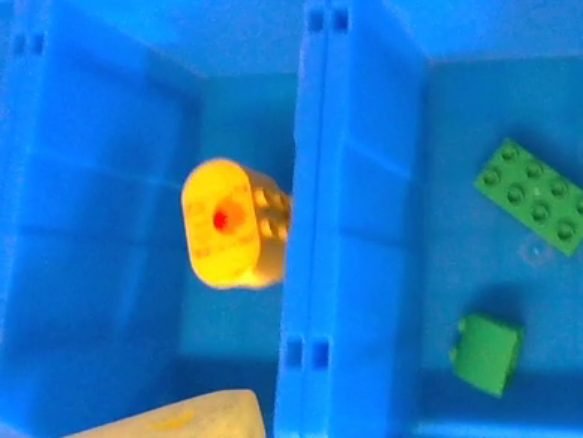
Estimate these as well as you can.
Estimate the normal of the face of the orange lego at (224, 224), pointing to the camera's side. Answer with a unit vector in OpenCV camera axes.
x=-0.42, y=-0.13, z=-0.90
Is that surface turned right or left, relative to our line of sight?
left
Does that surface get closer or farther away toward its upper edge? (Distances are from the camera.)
farther away
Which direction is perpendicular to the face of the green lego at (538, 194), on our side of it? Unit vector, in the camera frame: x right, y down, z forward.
x=-0.48, y=-0.09, z=-0.87
